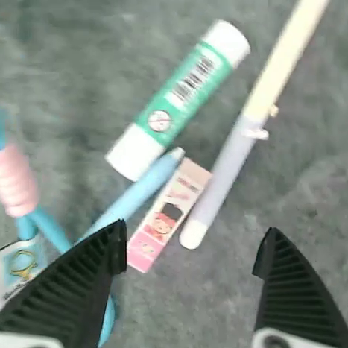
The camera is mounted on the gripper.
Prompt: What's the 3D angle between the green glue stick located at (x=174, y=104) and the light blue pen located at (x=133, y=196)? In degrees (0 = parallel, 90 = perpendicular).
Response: 10°

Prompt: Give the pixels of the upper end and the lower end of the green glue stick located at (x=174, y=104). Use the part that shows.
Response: (x=238, y=29) and (x=118, y=171)

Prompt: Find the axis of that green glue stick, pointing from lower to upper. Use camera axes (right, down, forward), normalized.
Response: [0.65, -0.76, -0.01]

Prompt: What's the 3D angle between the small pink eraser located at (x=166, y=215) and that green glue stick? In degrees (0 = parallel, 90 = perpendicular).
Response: 6°

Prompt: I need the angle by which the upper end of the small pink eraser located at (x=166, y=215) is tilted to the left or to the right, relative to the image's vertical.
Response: 35° to the right

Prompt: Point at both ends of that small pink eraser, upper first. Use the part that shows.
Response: (x=200, y=166) and (x=131, y=266)

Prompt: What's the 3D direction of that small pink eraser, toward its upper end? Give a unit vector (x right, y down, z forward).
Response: [0.56, -0.83, -0.03]

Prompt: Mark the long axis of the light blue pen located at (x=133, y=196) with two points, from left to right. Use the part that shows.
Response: (x=80, y=242) and (x=185, y=152)

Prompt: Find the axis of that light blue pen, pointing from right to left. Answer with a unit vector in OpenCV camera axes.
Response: [-0.75, 0.65, 0.09]

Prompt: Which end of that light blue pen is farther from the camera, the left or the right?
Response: The left end

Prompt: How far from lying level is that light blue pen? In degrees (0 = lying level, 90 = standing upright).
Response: 2°

